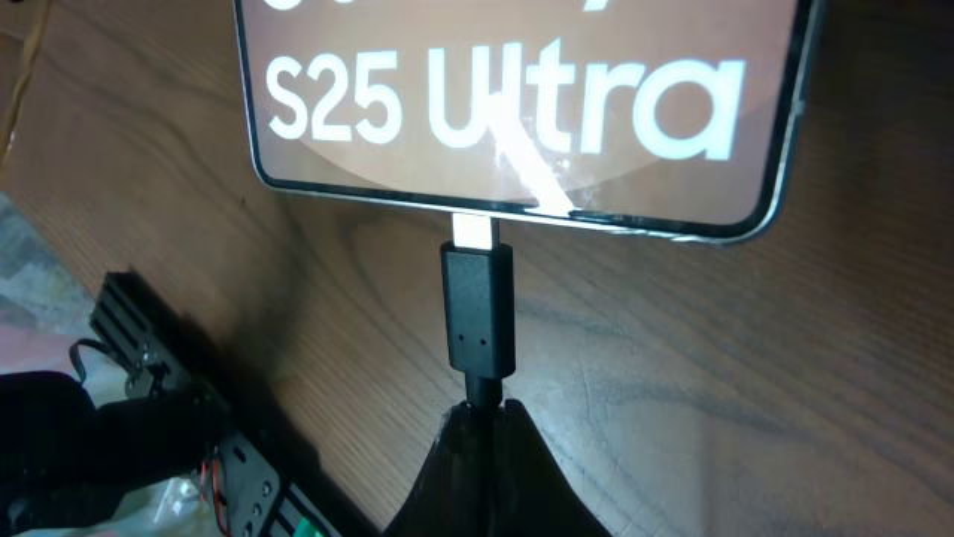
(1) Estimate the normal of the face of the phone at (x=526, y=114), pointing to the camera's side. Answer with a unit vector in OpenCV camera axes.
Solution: x=-0.41, y=0.29, z=-0.87
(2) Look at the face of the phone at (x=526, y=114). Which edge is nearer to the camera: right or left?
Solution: the right edge
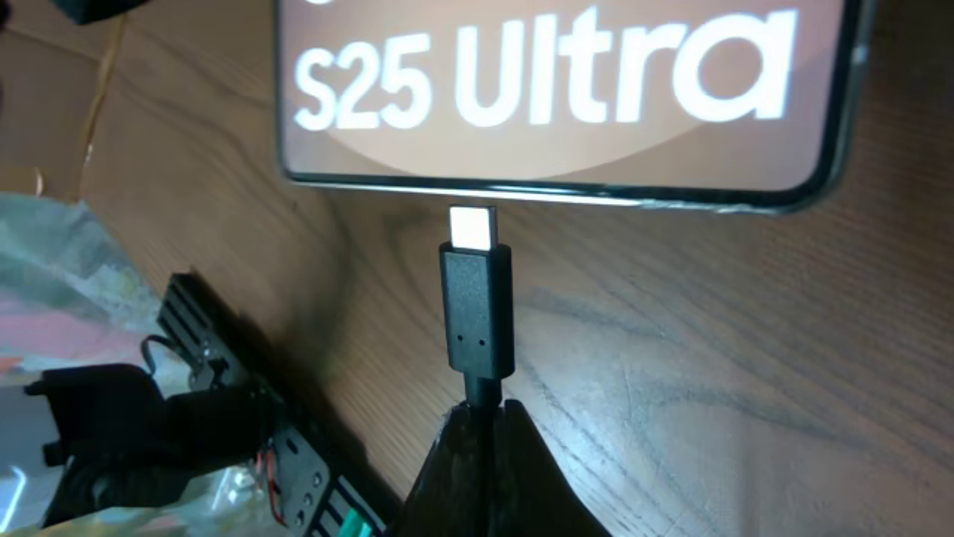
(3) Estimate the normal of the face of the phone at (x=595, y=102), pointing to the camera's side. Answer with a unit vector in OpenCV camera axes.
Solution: x=-0.52, y=0.17, z=-0.84
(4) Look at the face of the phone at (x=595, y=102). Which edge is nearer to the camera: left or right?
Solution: the right edge
